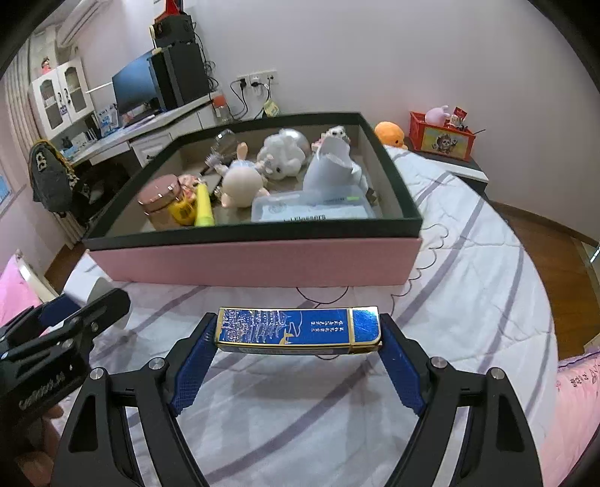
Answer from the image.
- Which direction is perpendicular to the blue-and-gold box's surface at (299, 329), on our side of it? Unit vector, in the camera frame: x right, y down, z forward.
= [-0.03, -0.68, -0.73]
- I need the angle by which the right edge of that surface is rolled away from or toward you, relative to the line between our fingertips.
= 3° toward
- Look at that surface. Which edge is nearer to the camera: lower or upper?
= Lower
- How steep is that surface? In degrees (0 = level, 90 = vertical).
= 4°
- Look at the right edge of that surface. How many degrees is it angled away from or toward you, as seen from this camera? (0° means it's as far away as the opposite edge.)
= 2° toward
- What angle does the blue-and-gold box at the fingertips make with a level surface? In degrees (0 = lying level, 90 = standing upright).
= 5°
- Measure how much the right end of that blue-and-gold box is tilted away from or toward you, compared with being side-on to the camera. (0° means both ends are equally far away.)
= 3° toward
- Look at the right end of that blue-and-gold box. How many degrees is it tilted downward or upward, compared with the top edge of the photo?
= 2° down
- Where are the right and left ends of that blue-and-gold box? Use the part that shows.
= (380, 332) and (215, 327)
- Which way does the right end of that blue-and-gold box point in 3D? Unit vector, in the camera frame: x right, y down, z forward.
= [1.00, 0.01, -0.04]
